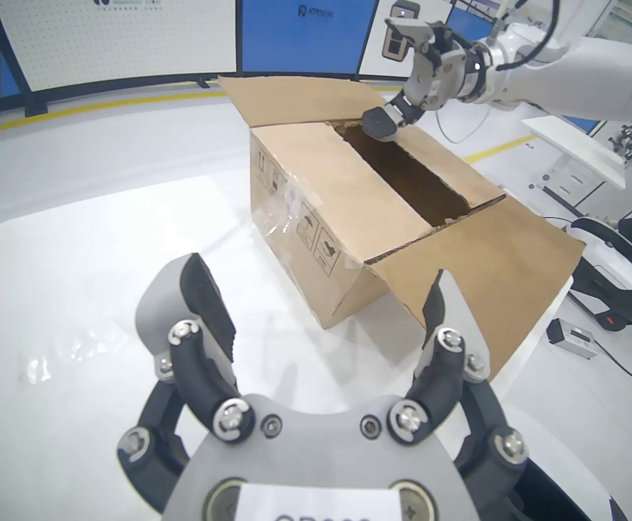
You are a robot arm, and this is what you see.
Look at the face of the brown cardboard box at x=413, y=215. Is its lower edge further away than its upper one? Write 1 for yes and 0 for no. 0
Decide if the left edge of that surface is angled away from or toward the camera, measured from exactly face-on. Toward the camera.
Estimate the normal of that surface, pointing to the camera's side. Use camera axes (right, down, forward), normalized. [0.17, -0.56, -0.81]
